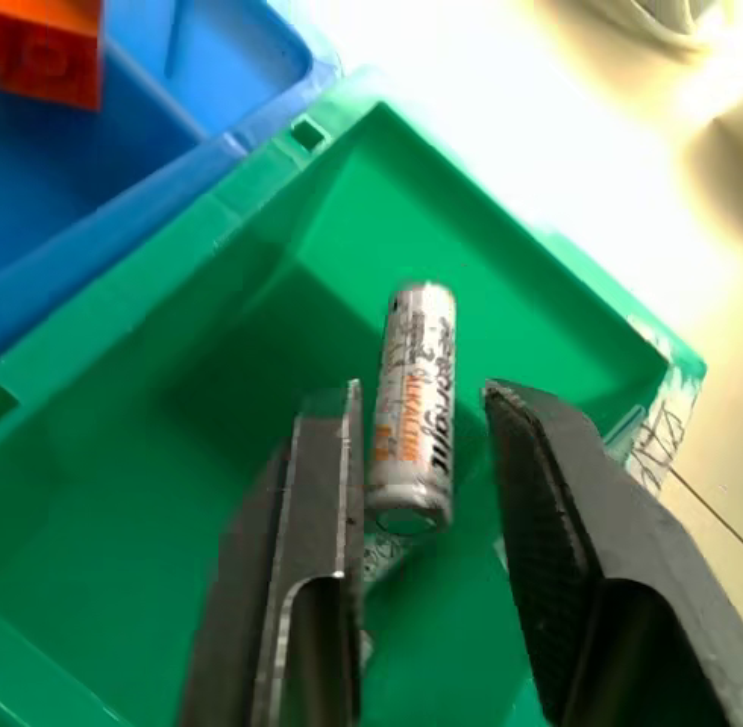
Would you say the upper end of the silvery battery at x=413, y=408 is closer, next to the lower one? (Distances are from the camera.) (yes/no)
no
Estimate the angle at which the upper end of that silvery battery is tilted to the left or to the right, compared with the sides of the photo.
to the right by 3°
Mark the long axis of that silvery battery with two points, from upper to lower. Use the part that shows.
x=420, y=283 and x=405, y=536
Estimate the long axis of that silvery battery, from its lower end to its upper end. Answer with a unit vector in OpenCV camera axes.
x=0.09, y=-0.61, z=0.79
